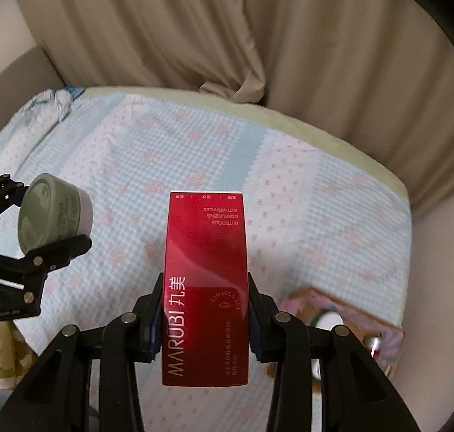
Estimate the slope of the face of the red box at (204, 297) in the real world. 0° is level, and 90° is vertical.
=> 5 deg
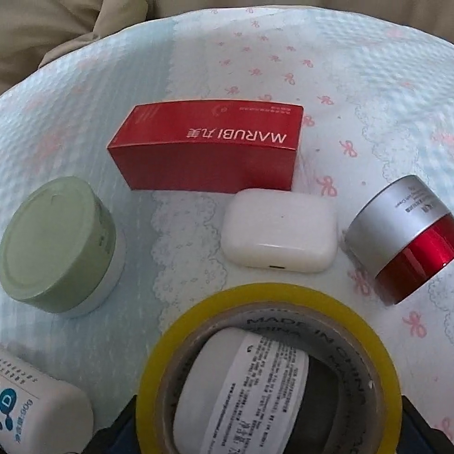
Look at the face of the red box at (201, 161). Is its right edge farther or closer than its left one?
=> closer
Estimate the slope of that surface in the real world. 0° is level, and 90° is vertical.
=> 85 deg
